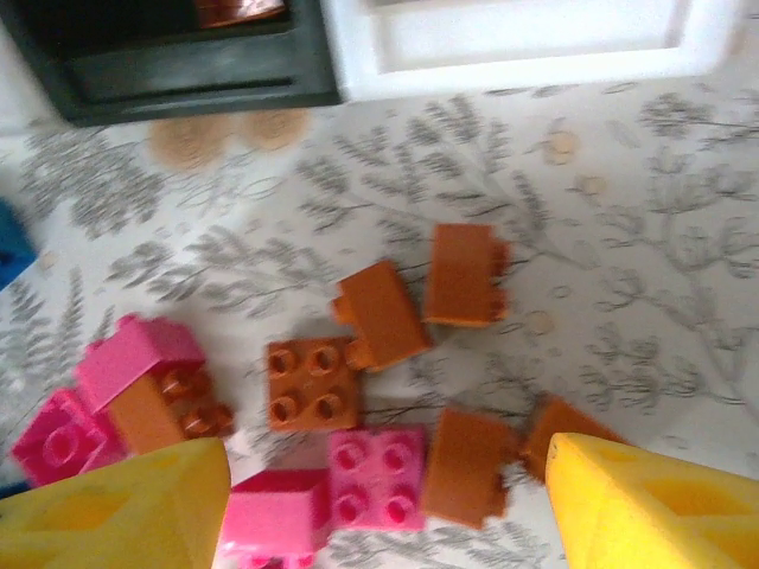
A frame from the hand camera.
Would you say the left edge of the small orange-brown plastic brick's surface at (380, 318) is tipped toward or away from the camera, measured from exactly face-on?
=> Away.
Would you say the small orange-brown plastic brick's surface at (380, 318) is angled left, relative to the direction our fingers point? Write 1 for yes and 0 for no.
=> 1
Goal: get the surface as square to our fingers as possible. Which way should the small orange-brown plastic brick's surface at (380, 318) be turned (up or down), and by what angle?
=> Turn it down by 34 deg.
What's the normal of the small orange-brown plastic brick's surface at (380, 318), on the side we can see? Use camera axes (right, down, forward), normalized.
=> x=-0.22, y=-0.16, z=-0.96
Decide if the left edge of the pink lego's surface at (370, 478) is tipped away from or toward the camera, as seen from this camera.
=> Away.
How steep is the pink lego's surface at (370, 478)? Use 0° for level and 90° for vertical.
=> 5 deg.
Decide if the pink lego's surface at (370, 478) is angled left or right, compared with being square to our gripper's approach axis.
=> Left.
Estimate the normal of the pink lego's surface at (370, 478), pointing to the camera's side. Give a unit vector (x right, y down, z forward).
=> x=-0.23, y=-0.24, z=-0.94
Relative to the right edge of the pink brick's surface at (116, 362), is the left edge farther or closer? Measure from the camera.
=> Farther.
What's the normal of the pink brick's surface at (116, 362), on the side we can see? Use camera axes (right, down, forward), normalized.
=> x=-0.21, y=-0.16, z=-0.97
